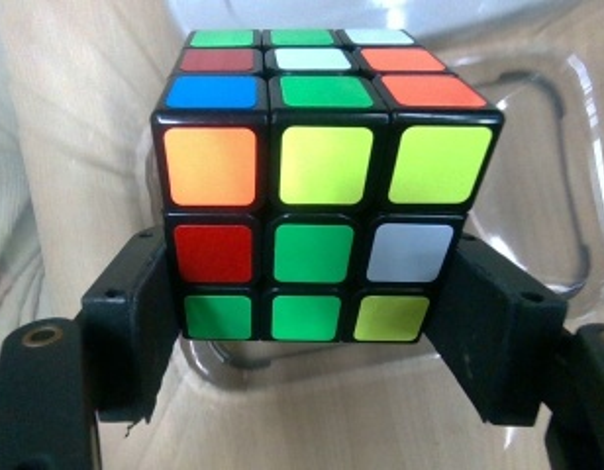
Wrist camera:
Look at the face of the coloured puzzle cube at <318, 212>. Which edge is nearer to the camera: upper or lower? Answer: upper
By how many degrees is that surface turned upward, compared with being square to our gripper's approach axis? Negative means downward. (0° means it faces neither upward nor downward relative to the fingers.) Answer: -15
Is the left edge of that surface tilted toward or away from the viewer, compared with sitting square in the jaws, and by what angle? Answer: away by 1 deg
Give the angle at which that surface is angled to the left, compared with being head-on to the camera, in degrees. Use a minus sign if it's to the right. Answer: -7
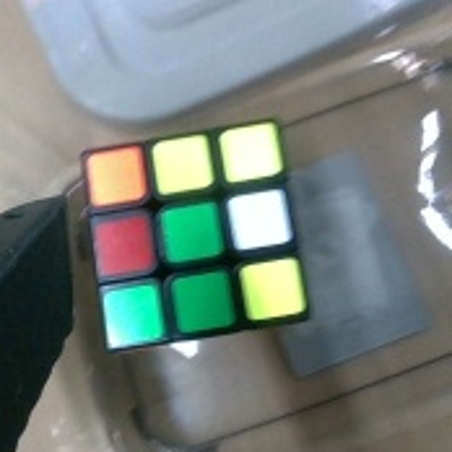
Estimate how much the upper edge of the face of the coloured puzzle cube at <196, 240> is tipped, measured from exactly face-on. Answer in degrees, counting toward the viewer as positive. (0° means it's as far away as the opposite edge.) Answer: -9
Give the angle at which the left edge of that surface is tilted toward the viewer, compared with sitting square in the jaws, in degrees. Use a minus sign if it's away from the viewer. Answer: -8
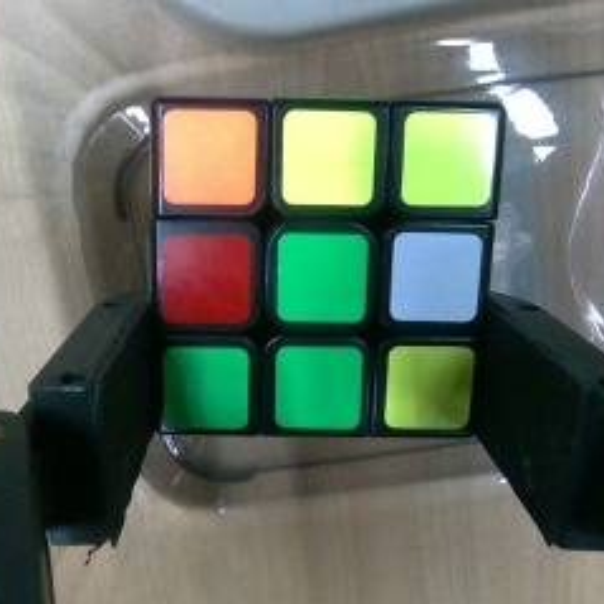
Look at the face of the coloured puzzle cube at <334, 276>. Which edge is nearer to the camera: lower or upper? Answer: upper
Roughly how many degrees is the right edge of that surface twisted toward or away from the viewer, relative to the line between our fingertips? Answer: 0 deg
